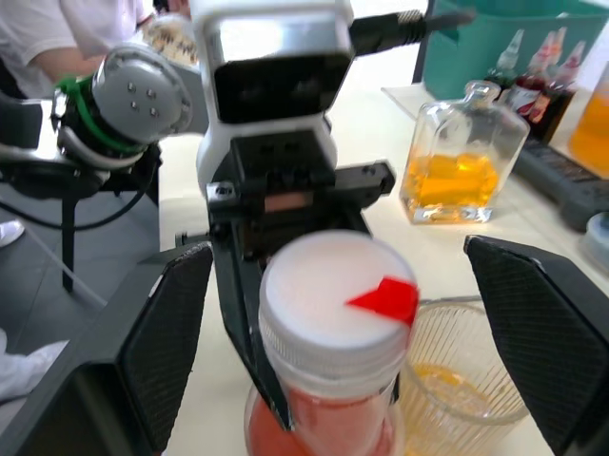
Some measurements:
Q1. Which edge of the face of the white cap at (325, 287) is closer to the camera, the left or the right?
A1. the left edge

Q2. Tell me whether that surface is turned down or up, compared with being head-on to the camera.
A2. up

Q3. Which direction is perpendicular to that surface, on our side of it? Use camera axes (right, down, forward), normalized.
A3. (0.07, -0.73, -0.67)

